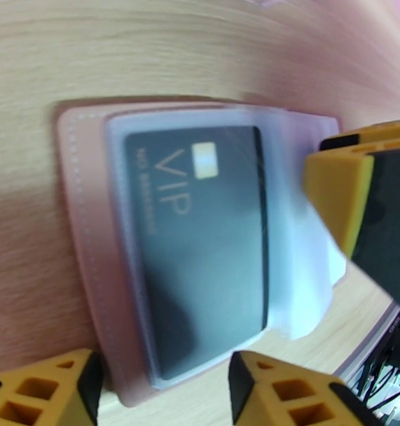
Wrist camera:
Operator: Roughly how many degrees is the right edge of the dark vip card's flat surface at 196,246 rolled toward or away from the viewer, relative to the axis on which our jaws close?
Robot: 25° away from the viewer
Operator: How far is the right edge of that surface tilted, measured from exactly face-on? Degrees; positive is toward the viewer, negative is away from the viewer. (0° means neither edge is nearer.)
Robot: -33
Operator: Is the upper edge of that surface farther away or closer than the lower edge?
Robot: closer
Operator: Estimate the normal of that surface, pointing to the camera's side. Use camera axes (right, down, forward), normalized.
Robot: x=0.55, y=0.11, z=-0.83
